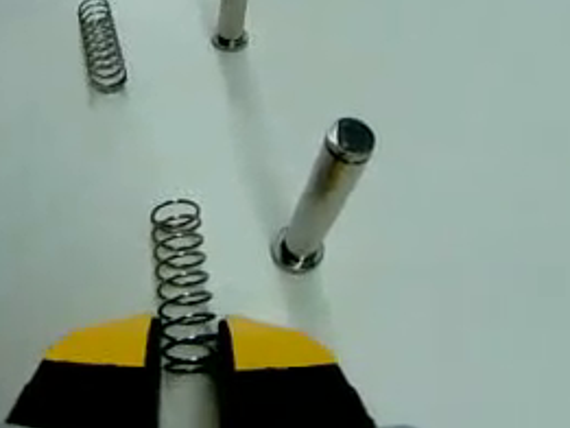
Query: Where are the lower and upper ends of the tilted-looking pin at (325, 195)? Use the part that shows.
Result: (287, 269) and (360, 120)
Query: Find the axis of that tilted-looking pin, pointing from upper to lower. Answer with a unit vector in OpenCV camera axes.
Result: (-0.20, 0.50, 0.85)
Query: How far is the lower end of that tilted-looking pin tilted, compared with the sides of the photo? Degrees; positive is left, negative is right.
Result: 26
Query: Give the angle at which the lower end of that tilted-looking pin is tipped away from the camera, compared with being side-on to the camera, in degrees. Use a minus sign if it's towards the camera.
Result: 56
